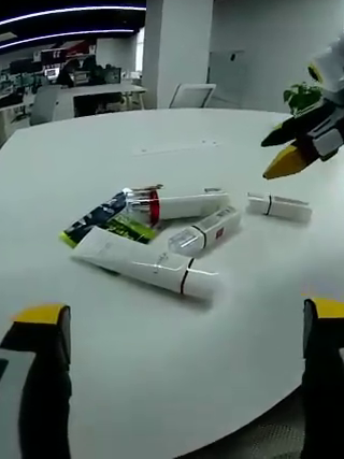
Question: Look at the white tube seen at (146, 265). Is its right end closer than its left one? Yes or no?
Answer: yes

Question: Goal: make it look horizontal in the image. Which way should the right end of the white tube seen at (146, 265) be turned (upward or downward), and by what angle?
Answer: turn it upward by 20 degrees

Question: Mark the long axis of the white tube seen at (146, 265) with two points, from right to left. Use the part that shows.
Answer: (216, 288) and (79, 237)

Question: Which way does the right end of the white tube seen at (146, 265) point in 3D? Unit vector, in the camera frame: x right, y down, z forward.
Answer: (0.90, 0.25, -0.37)

